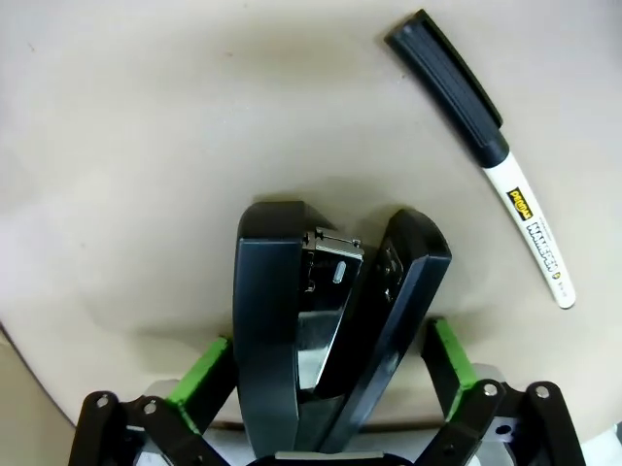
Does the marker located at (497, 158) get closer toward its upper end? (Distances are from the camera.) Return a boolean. True
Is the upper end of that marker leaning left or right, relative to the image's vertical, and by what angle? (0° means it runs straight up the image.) Left by 30°
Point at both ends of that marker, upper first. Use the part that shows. (402, 22) and (568, 308)
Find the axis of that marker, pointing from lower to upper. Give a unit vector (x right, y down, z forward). x=-0.68, y=-0.62, z=-0.38
